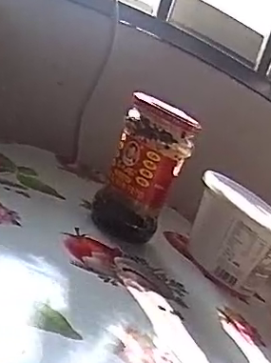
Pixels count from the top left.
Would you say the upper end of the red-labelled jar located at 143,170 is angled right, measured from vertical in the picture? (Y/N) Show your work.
Ends: upper 168,103; lower 116,237
Result: Y
